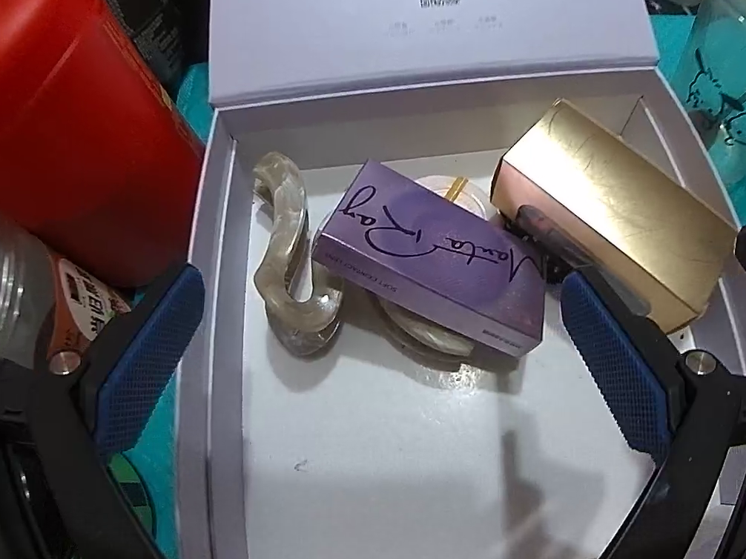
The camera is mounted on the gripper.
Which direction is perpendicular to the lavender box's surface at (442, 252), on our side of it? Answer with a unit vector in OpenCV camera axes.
x=0.34, y=-0.51, z=-0.79
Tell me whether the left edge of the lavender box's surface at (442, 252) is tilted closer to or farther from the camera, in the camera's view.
Closer to the camera
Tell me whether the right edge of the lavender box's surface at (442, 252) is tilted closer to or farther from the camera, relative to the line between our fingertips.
Farther from the camera
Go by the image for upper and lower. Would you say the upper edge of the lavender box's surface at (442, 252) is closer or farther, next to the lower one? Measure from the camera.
Farther
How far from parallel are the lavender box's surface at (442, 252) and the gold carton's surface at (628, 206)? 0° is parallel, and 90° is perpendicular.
30°
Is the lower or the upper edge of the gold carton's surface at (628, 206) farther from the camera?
The upper edge
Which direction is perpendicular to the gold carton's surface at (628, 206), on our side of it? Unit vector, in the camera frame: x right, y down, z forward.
x=-0.11, y=-0.30, z=-0.95
